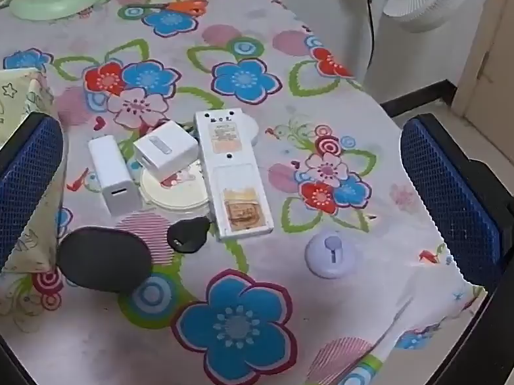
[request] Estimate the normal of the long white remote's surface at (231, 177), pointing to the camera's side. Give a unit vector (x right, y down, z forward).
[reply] (0.17, -0.39, -0.90)
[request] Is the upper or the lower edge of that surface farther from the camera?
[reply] The upper edge
